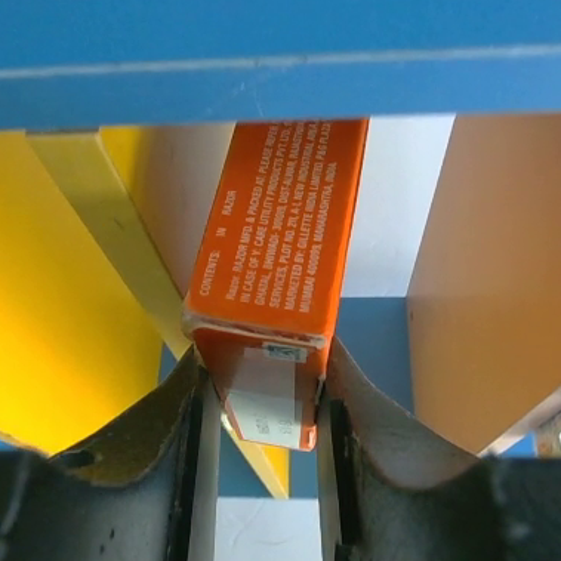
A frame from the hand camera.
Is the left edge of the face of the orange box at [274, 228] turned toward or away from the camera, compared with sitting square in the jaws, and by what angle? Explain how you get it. Normal (right, down, forward): x=-0.08, y=-0.38, z=-0.92
Line between the fingertips: x=1.00, y=-0.01, z=0.00
Result: 5° away from the camera.
